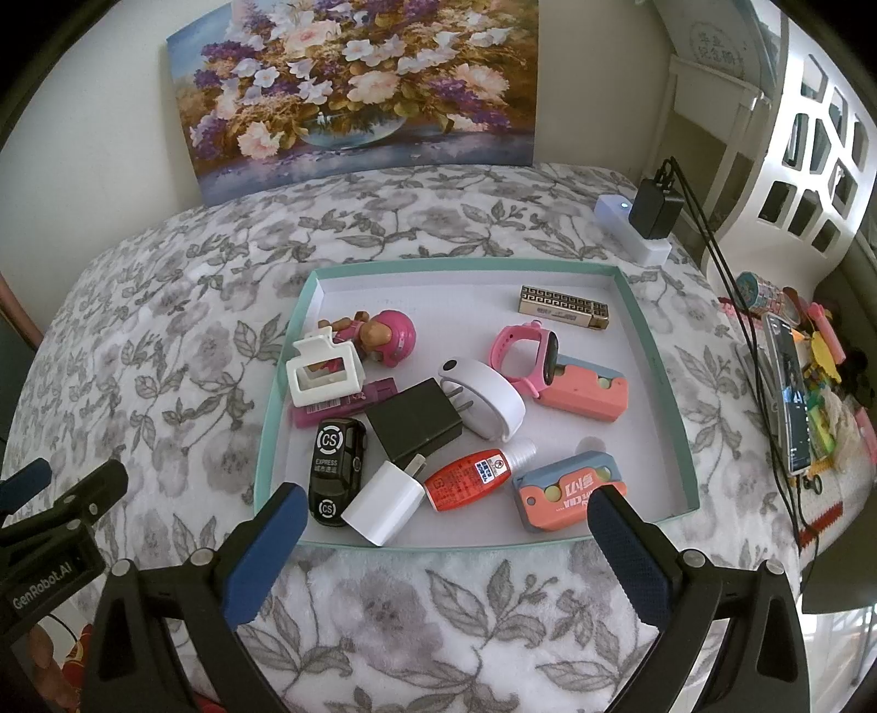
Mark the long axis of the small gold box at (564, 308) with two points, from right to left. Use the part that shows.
(609, 320) and (519, 297)
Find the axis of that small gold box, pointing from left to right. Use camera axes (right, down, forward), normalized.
(0.96, 0.21, -0.20)
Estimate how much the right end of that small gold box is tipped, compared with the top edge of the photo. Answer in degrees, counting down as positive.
14
